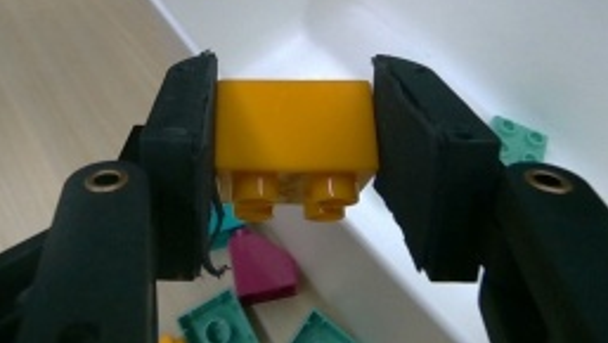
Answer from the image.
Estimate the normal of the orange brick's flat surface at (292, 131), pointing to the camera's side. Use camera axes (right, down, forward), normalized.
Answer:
[0.11, -0.22, -0.97]
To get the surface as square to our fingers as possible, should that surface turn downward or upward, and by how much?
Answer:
Turn it down by 43 deg.
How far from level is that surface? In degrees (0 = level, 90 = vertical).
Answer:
10 deg.
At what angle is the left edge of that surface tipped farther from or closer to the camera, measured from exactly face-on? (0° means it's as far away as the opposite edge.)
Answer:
Closer by 5 deg.
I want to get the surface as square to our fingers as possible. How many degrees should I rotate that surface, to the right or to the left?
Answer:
0 deg.
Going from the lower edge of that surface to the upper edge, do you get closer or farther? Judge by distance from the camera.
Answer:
Farther.
